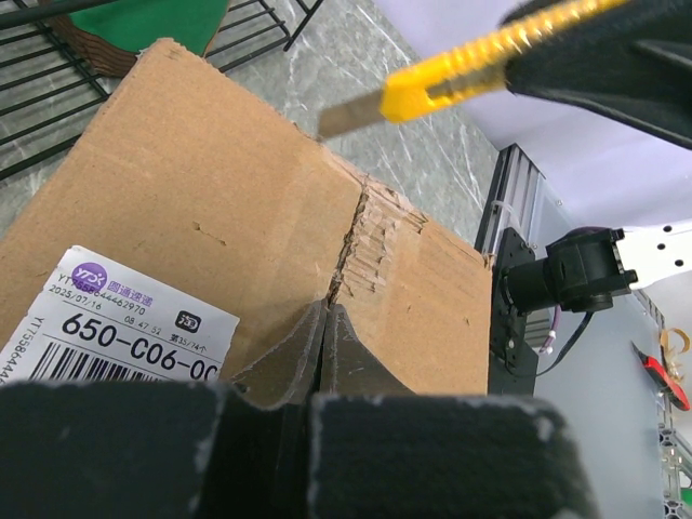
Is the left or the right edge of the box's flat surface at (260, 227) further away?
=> right
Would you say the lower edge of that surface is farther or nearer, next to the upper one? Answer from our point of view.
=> nearer
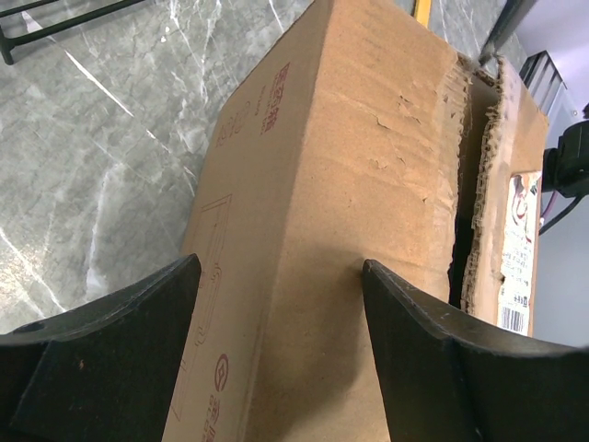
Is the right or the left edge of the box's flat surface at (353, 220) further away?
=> right
